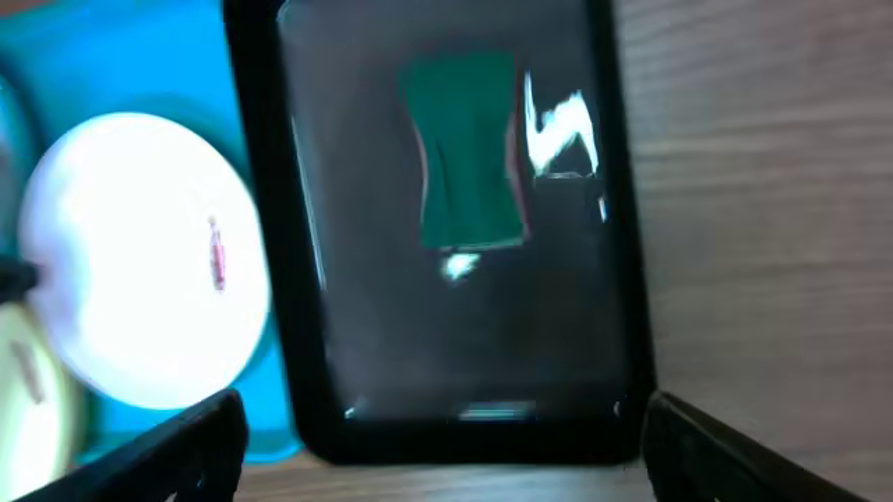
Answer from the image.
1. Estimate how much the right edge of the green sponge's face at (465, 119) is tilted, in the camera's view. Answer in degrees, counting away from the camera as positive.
-8
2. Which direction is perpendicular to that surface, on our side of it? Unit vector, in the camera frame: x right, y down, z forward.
[-0.17, 0.14, -0.97]
